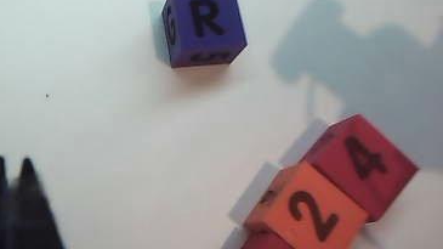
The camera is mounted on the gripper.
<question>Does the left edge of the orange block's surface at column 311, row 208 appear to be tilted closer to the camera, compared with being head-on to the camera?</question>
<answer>Yes.</answer>
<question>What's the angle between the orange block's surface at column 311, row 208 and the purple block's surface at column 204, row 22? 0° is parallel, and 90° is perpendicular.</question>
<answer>1 degree.</answer>
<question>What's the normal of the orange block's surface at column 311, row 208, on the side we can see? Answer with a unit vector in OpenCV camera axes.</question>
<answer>(0.24, -0.16, -0.96)</answer>
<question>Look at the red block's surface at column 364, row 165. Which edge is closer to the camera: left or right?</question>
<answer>Left.</answer>
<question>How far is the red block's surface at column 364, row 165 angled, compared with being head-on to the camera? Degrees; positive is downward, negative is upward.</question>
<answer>-8</answer>
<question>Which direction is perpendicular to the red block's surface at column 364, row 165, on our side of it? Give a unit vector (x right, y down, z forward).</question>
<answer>(0.24, -0.16, -0.96)</answer>
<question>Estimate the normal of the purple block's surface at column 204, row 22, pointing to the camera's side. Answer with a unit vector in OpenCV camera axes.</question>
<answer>(0.23, -0.14, -0.96)</answer>
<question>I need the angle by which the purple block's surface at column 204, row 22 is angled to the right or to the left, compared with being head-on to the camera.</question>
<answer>12 degrees right.</answer>
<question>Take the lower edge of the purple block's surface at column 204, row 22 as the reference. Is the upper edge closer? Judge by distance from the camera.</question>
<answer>No.</answer>
